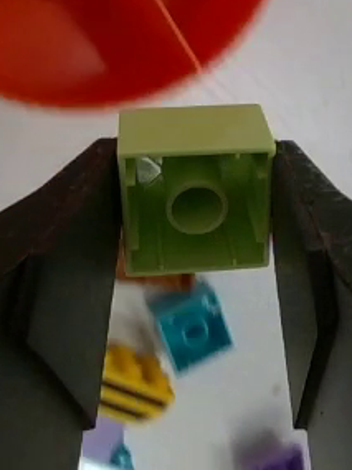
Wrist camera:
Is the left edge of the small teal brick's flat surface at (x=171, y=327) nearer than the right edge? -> yes
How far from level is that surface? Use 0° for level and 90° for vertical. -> 6°
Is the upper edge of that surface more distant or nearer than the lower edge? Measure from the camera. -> nearer
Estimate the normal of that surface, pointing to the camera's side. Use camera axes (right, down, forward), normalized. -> x=0.26, y=0.18, z=-0.95
